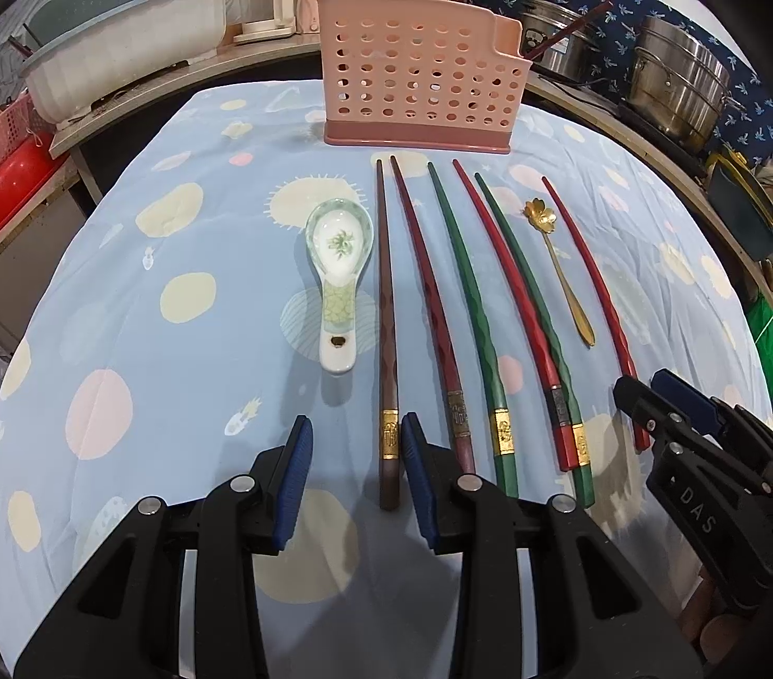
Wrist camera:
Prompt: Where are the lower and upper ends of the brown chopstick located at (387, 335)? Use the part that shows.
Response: (388, 511) and (379, 159)

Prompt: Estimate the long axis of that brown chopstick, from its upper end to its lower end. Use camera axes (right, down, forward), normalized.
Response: (0.02, 0.86, -0.51)

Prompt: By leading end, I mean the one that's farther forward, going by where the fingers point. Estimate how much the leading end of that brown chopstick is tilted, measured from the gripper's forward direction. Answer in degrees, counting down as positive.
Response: -44

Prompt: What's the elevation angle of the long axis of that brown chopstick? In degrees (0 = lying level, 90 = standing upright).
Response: 1°

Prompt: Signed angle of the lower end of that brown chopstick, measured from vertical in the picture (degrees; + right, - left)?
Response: 2

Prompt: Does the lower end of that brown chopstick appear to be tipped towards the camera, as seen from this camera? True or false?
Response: true

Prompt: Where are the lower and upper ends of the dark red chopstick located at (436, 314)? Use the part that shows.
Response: (466, 474) and (392, 158)

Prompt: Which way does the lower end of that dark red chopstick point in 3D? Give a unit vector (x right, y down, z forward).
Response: (0.11, 0.86, -0.49)

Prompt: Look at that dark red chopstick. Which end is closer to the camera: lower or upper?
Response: lower

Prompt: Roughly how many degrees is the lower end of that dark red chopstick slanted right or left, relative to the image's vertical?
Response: right by 13°

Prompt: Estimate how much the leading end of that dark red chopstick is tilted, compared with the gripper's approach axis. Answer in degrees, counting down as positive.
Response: -44

